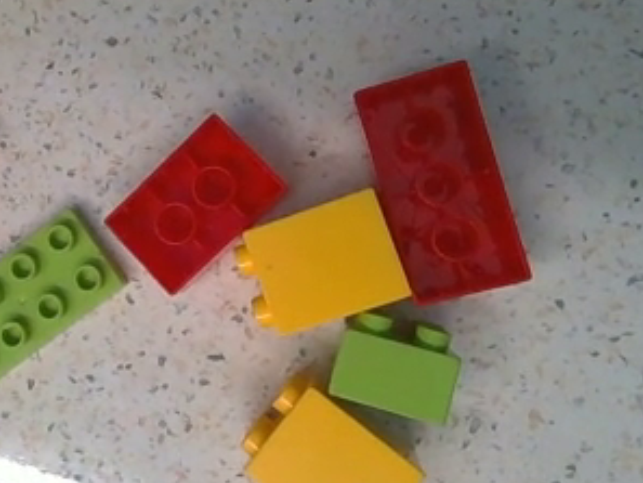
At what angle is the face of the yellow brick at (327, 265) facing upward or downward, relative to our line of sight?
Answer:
1° down
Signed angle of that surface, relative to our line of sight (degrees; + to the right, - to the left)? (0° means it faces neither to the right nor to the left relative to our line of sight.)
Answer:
-1
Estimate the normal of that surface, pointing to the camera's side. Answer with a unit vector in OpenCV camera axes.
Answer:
x=-0.02, y=0.00, z=-1.00
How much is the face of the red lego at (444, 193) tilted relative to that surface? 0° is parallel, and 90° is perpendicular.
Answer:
4°
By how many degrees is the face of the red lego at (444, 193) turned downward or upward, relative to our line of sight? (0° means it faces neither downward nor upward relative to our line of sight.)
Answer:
3° up
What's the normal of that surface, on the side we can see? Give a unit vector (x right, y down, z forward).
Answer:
x=-0.09, y=0.00, z=-1.00
